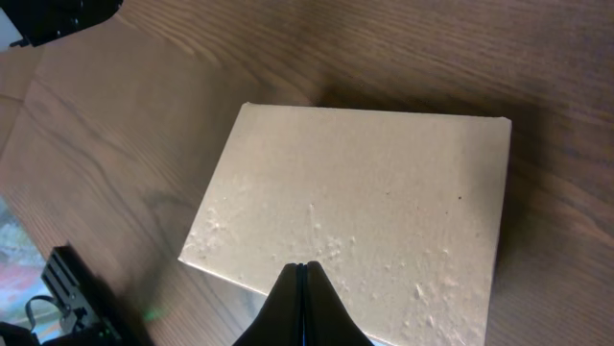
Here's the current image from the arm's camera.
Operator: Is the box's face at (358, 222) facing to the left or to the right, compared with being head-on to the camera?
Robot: left
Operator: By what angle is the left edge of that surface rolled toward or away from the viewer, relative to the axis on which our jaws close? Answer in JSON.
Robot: {"direction": "away", "degrees": 27}
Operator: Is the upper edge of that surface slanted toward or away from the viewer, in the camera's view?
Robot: away
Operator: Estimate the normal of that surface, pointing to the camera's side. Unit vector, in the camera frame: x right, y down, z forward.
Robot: x=-0.46, y=-0.34, z=-0.82
